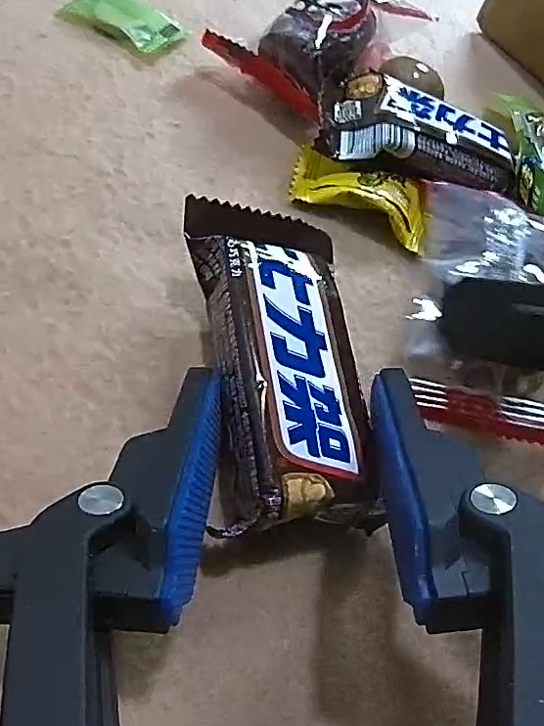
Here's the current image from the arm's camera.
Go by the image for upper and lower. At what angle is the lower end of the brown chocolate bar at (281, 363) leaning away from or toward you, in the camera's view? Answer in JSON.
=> {"direction": "toward", "degrees": 26}
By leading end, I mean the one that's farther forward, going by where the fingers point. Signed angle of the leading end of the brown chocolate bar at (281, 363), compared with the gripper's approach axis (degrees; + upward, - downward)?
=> 38
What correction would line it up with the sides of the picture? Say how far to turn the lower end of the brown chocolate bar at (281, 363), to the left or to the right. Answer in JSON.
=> {"turn": "left", "degrees": 11}
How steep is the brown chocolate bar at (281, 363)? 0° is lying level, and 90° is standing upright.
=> 1 degree
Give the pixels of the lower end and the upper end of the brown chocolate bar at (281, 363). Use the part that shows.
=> (318, 540) and (247, 183)
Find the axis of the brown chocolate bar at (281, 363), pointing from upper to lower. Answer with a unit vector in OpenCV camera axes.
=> x=0.17, y=0.90, z=-0.41
